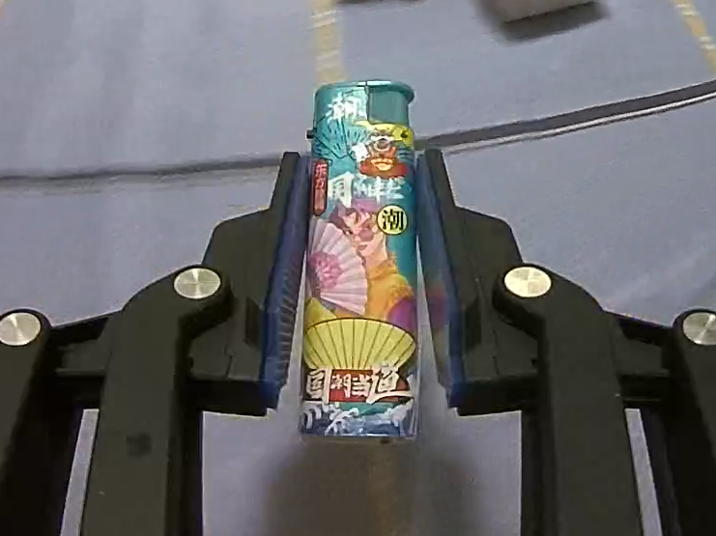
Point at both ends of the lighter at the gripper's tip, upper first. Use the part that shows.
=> <365, 80> and <363, 438>
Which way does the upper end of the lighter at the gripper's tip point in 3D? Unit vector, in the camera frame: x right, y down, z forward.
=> x=0.01, y=-0.98, z=0.21
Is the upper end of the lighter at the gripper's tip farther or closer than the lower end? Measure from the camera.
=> Farther.
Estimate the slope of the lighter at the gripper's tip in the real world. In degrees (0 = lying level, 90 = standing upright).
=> 7 degrees.
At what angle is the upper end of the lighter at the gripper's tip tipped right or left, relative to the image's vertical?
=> 0 degrees.
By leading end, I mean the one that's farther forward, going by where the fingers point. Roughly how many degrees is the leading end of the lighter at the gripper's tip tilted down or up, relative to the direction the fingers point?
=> 38 degrees up.
